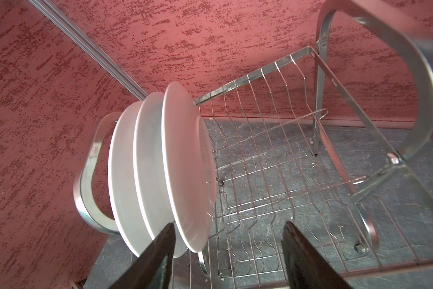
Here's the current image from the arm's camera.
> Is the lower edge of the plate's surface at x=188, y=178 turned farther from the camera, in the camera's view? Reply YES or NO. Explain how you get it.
Normal (right, down, forward): x=0.96, y=-0.14, z=-0.25
Result: NO
